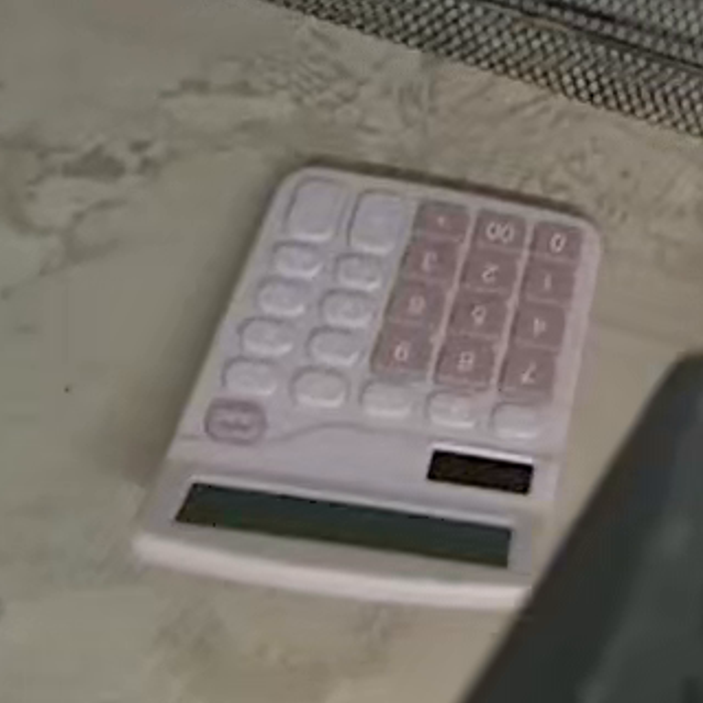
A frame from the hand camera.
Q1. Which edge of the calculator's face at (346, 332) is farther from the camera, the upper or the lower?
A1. Upper.

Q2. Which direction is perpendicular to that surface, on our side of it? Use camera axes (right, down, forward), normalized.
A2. (0.09, -0.57, -0.82)

